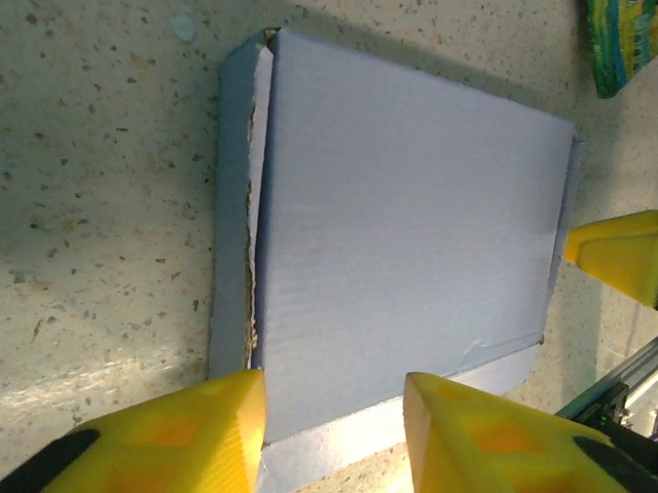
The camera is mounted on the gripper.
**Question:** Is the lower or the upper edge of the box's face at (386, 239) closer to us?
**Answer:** the upper edge

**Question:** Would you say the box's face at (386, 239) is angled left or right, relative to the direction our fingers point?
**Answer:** right

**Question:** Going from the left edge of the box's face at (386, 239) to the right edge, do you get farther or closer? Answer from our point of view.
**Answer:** farther

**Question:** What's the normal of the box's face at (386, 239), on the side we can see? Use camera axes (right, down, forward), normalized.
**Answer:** x=0.58, y=0.19, z=-0.79

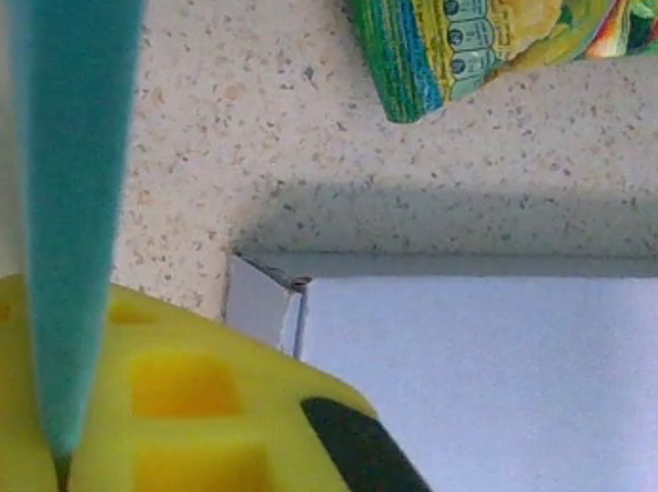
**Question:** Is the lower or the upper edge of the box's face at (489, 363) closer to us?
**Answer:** the upper edge

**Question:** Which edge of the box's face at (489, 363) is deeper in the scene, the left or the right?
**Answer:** the right edge

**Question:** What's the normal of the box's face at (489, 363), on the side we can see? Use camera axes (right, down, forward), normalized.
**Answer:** x=0.59, y=0.27, z=-0.76

